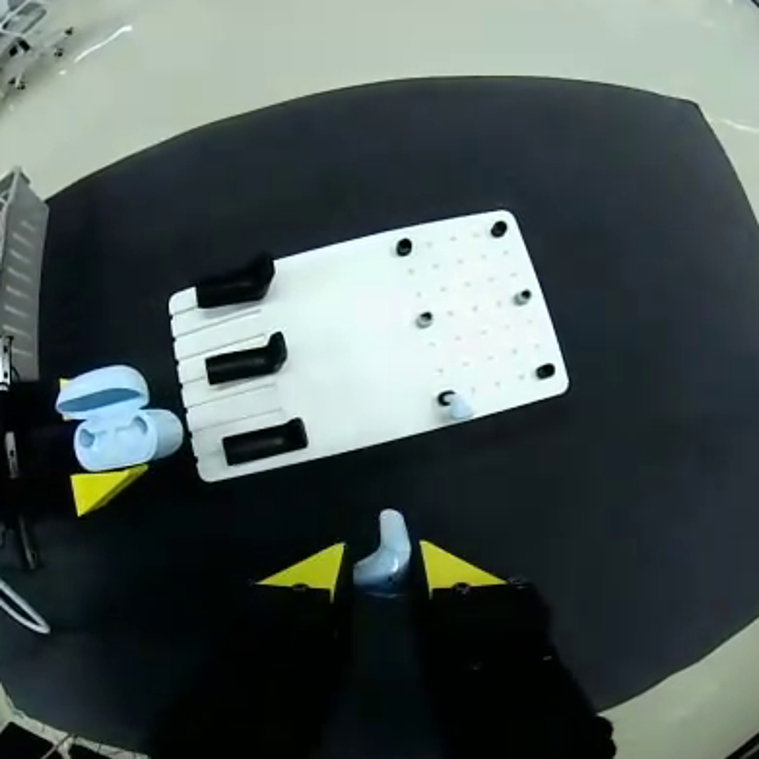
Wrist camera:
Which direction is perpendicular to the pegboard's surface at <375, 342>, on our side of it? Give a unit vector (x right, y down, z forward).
x=-0.01, y=-0.13, z=-0.99

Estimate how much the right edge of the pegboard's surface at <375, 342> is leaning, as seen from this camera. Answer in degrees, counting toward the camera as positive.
1

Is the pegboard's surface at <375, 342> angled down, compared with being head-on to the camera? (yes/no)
No.

